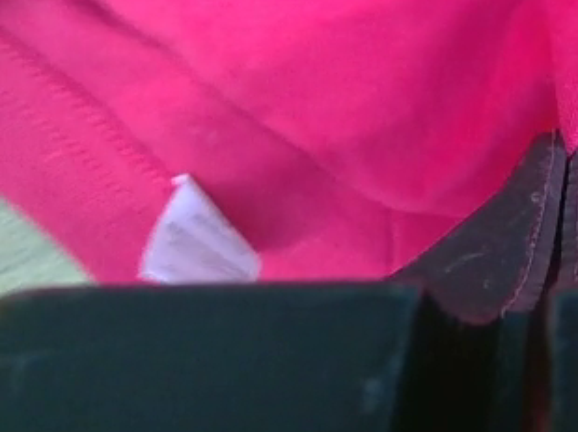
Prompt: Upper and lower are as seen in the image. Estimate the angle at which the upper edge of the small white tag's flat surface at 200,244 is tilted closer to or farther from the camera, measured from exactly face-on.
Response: 12 deg farther from the camera

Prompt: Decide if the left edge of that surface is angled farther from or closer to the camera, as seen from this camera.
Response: closer to the camera

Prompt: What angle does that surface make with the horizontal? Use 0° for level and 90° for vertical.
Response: 56 deg

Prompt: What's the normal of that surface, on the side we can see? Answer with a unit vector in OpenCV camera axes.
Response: [0.73, -0.18, -0.65]

